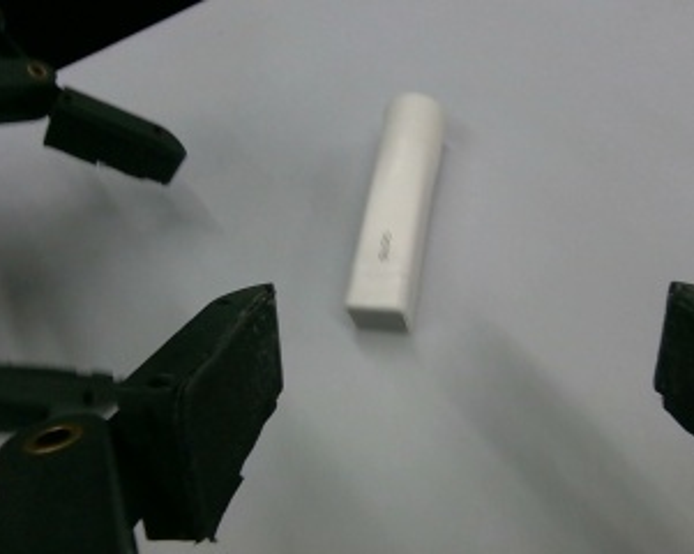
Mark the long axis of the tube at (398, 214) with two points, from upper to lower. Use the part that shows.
(419, 93) and (379, 330)
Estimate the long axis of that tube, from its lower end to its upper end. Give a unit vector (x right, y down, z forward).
(0.18, -0.88, 0.43)
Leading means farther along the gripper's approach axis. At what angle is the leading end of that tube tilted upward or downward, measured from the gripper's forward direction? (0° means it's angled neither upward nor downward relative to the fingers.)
45° upward
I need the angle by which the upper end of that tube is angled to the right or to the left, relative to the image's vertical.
10° to the right
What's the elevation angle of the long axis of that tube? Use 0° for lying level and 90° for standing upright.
2°
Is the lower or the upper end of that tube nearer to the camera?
the lower end
